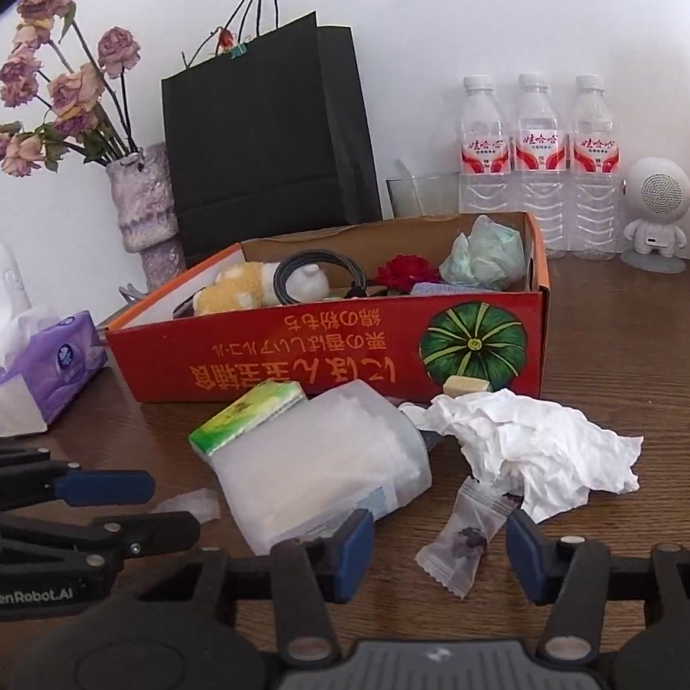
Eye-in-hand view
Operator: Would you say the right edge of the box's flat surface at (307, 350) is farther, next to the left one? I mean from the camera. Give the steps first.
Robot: Normal (right, down, forward): [-0.31, 0.52, -0.80]
Result: no
